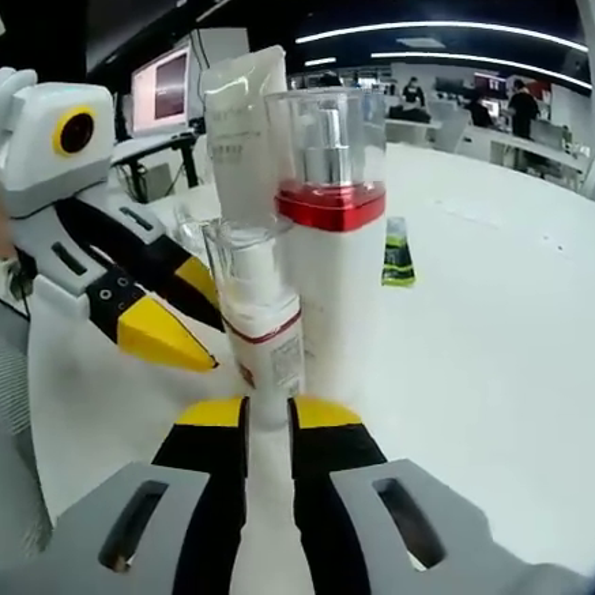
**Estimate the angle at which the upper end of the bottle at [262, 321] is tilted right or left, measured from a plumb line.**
left by 1 deg

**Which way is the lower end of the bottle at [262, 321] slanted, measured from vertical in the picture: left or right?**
right

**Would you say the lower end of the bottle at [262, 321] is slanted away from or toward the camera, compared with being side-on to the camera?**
away from the camera

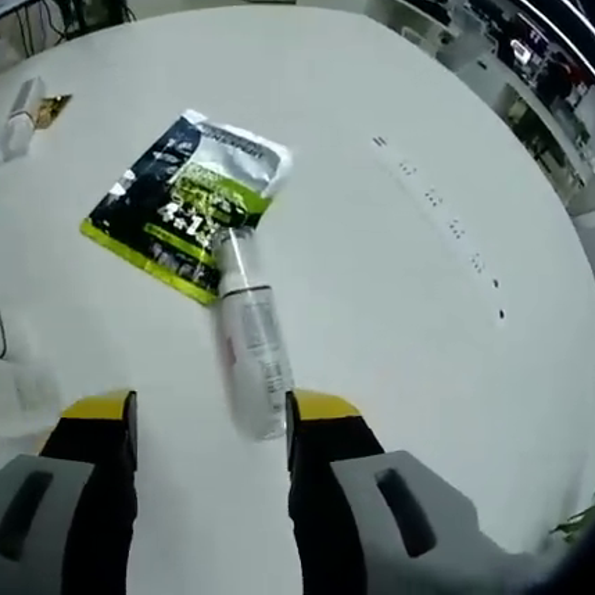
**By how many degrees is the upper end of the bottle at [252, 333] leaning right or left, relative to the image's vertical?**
left by 10 deg

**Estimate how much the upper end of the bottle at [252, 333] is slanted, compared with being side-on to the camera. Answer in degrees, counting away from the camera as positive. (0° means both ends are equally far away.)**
10

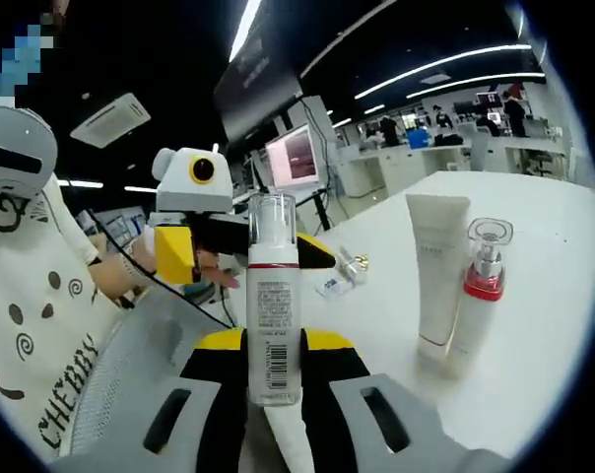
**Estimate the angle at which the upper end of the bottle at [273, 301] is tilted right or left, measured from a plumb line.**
right by 29 deg

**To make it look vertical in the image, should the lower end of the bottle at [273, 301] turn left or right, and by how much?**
0 deg

